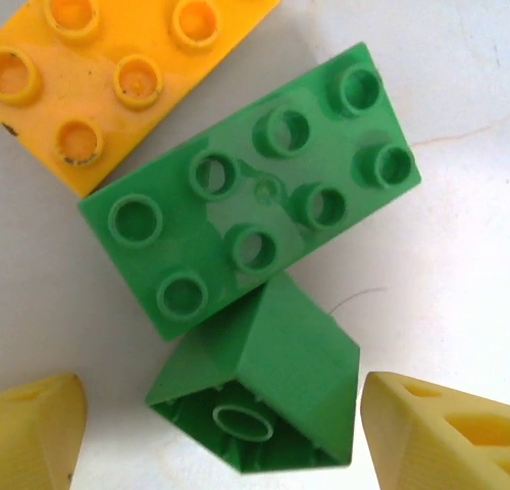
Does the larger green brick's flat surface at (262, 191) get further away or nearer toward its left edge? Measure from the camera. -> nearer
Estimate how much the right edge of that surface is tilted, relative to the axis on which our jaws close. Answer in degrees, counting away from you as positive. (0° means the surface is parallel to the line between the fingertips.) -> 12
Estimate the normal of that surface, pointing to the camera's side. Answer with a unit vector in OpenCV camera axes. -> (0.29, 0.12, -0.95)
